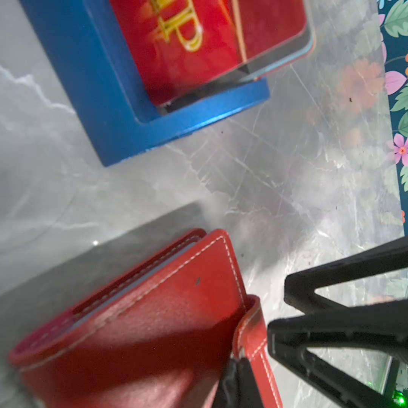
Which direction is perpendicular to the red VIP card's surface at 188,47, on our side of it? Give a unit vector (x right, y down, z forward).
[-0.26, 0.45, -0.86]
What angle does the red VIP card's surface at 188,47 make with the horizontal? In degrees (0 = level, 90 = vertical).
64°.
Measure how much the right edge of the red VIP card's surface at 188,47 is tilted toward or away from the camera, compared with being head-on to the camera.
Toward by 18°.
